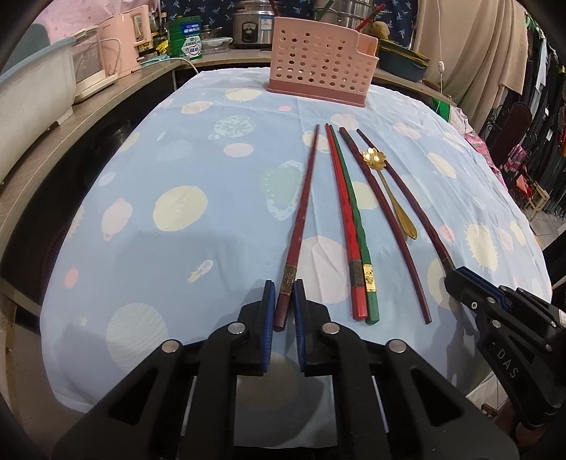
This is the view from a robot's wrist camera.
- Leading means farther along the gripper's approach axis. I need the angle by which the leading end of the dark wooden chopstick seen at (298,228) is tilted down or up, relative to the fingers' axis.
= Up by 37 degrees.
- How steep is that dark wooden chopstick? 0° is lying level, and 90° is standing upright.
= 1 degree.
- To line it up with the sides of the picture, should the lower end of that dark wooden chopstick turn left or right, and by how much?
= Turn it right by 11 degrees.
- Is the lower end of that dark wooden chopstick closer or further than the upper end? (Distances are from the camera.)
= Closer.
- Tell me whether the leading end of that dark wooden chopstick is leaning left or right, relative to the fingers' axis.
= Right.
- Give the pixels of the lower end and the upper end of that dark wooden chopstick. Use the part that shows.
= (276,331) and (317,124)
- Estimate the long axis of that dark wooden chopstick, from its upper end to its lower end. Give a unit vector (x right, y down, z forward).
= (-0.20, 0.77, -0.60)
